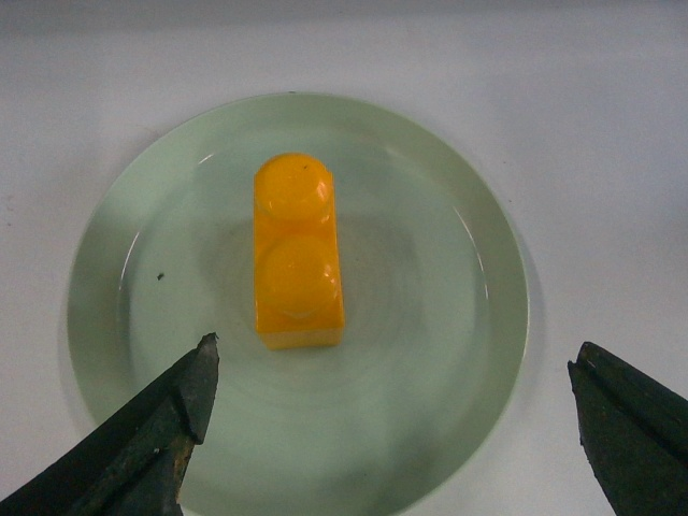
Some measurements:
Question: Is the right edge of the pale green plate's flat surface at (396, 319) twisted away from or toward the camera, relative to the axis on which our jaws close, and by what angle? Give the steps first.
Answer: Normal (right, down, forward): x=0.09, y=-0.37, z=-0.93
Line between the fingertips: x=1.00, y=-0.03, z=-0.03
Result: Away by 7°

